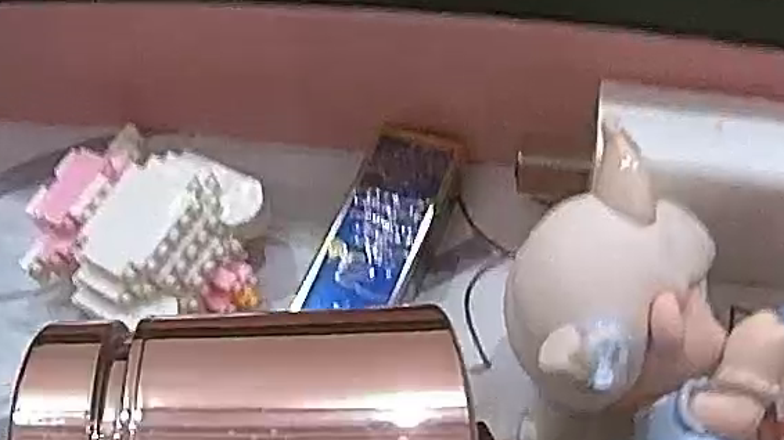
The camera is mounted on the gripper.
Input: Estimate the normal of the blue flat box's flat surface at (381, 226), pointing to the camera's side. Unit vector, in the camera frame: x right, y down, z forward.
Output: [-0.07, -0.53, -0.85]
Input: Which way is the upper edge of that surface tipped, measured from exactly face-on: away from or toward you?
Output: away from me
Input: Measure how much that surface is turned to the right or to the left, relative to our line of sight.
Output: to the left by 6°
